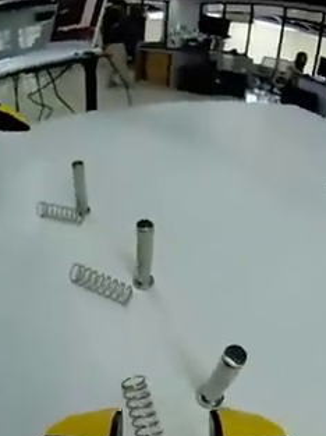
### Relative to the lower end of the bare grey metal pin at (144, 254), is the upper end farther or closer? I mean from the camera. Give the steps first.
Ends: upper (146, 219); lower (143, 289)
Axis, lower to upper (right, down, forward): x=0.07, y=-0.82, z=-0.57
Result: Closer

